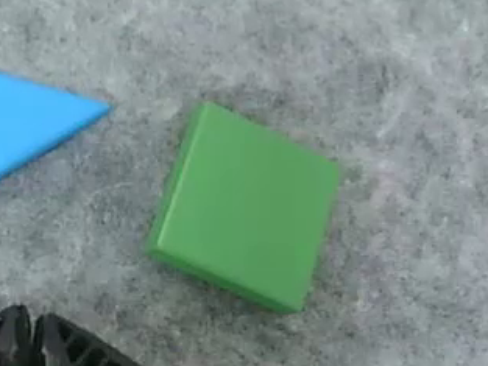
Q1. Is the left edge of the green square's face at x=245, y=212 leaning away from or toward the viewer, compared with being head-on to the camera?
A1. toward the viewer

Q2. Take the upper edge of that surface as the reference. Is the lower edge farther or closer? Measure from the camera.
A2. closer

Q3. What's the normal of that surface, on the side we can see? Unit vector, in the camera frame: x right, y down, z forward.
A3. (0.43, -0.22, -0.87)

